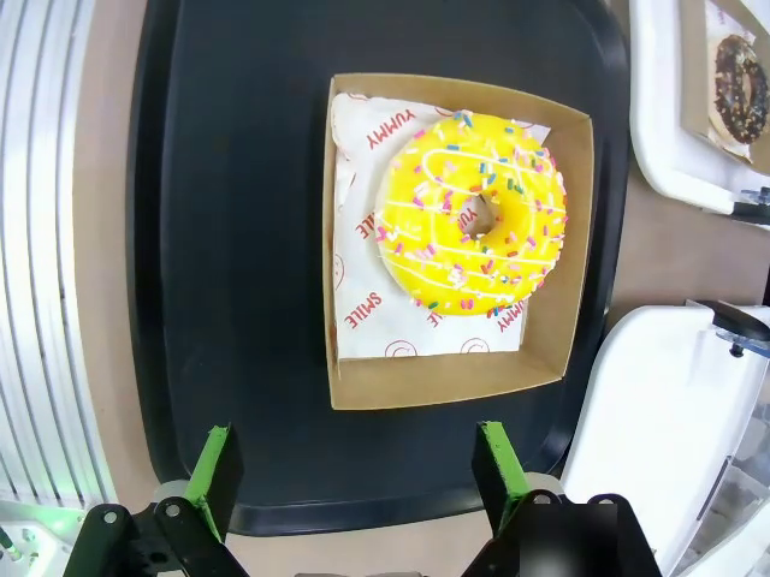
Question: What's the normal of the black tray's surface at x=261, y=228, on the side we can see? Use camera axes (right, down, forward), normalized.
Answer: x=0.25, y=0.23, z=-0.94

